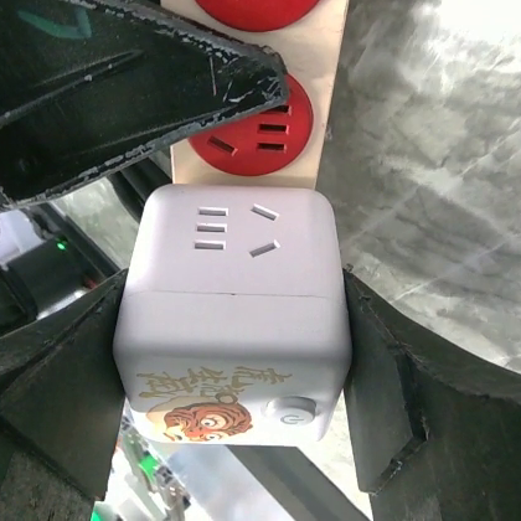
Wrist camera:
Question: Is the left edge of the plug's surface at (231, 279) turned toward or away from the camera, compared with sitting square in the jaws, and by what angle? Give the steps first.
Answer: Normal (right, down, forward): (0.04, -0.62, -0.79)
Line between the fingertips: (1.00, 0.00, 0.00)
Result: toward by 2°

